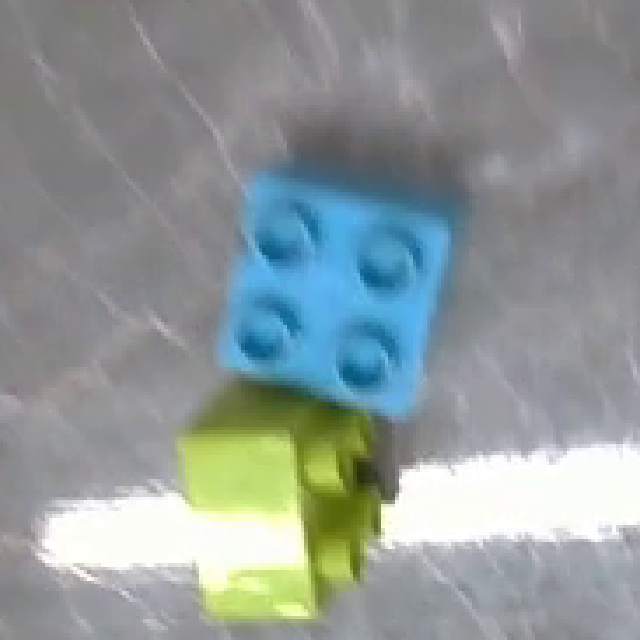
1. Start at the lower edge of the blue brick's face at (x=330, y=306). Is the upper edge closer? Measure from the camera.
yes
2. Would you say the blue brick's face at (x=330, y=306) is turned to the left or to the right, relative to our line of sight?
left
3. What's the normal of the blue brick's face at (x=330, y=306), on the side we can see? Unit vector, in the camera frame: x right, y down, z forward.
x=-0.24, y=0.23, z=-0.94
